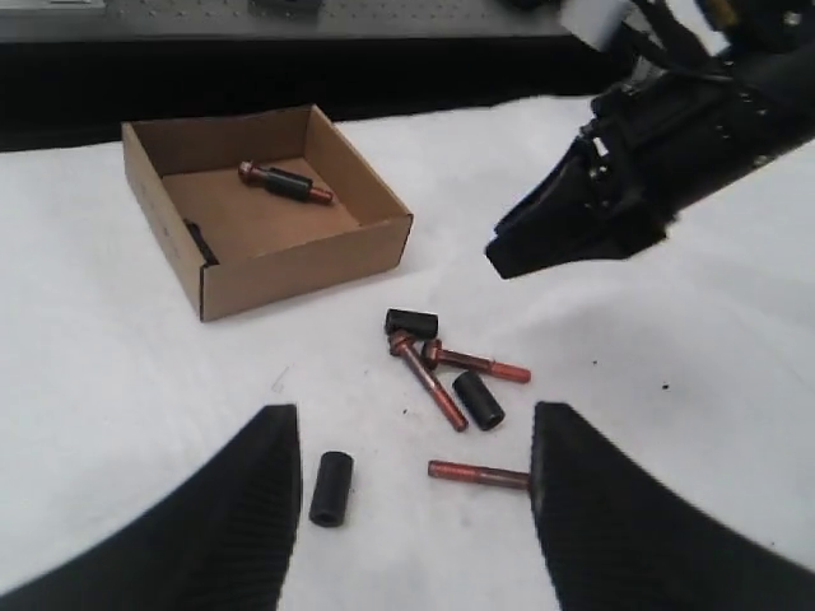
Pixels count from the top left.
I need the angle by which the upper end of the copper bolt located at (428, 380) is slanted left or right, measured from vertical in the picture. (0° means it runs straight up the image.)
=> 37° left
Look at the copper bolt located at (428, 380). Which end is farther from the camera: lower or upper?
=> the upper end
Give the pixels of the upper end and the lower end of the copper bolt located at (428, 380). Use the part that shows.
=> (392, 333) and (465, 429)
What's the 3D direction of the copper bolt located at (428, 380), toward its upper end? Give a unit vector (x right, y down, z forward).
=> x=-0.56, y=-0.70, z=0.45
